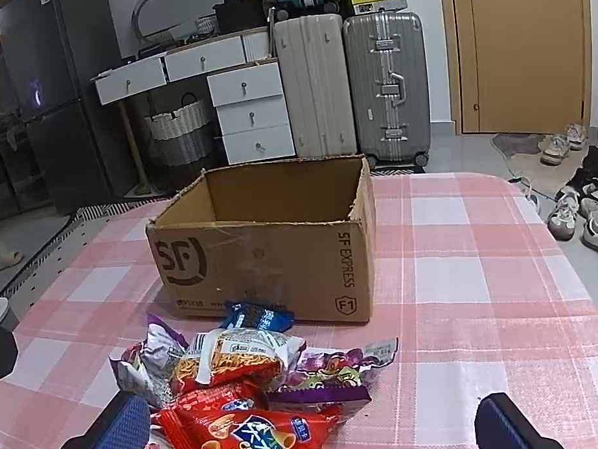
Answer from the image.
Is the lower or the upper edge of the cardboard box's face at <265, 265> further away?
The lower edge.
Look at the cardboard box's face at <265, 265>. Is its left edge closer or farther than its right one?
Farther.
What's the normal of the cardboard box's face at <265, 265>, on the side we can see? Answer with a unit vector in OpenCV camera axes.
(-0.22, 0.47, -0.86)
